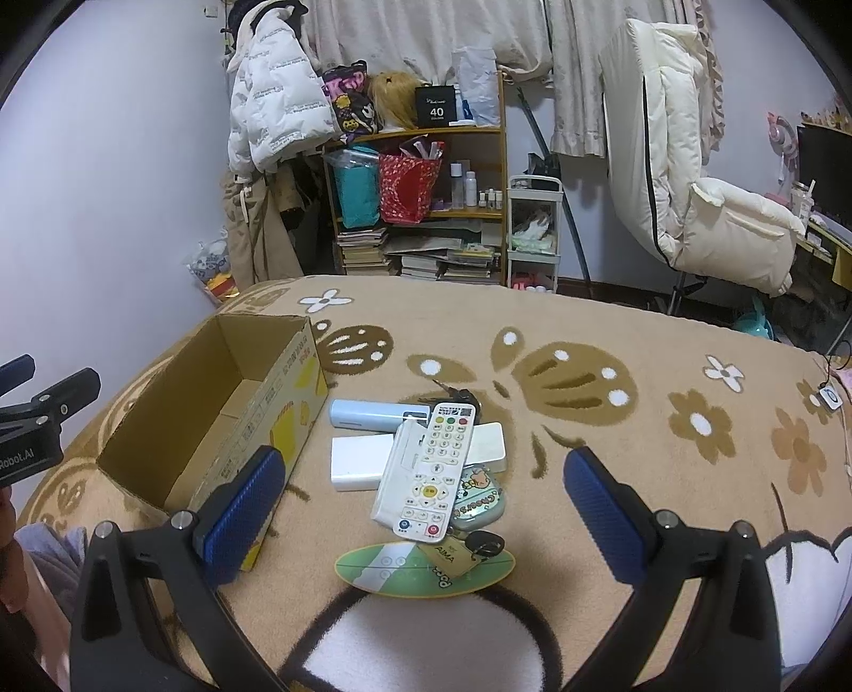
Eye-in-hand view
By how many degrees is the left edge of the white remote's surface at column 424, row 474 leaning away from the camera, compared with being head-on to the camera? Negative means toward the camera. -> 12
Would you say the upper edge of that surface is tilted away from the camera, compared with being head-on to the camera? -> Yes.
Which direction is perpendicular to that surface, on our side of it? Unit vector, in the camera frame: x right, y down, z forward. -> (-0.17, -0.81, -0.56)
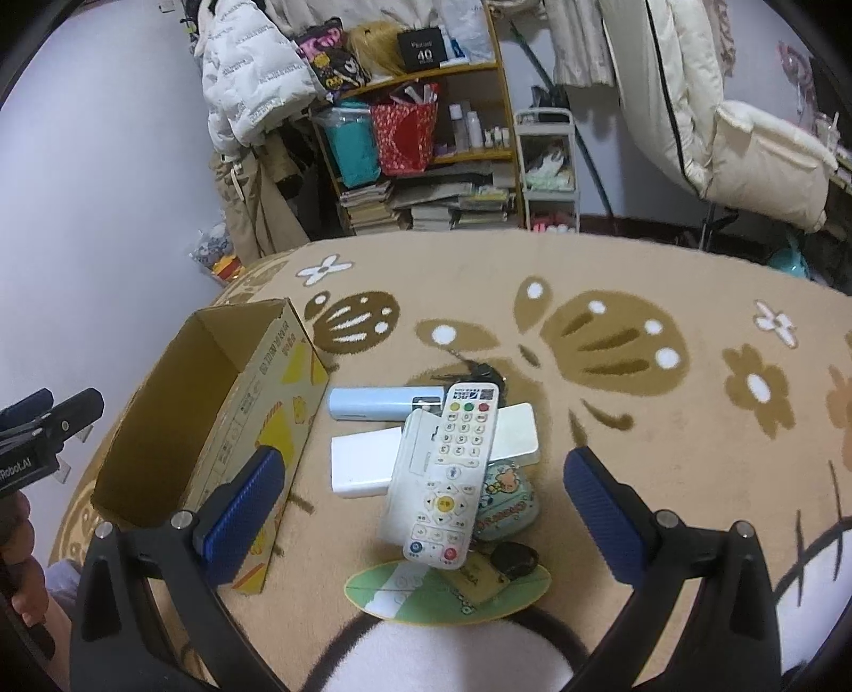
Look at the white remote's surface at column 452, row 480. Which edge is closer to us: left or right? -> Right.
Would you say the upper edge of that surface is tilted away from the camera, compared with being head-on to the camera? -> Yes.
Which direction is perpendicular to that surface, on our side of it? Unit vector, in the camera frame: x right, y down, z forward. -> (-0.30, -0.70, -0.65)
